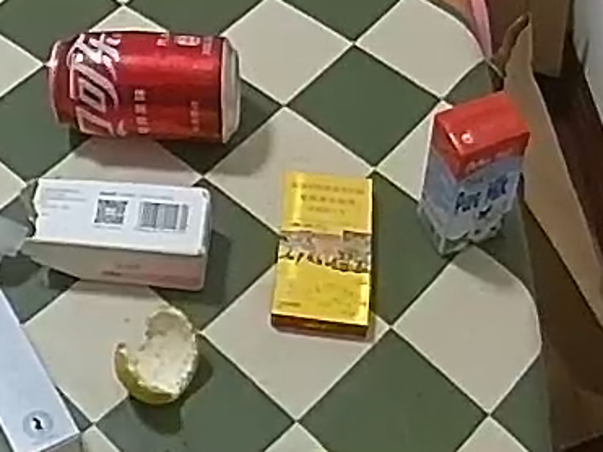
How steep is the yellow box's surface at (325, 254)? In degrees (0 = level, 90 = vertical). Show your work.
Normal (right, down, forward): [0.05, -0.60, -0.80]
Up: [0.05, -0.61, -0.79]
Result: 0°
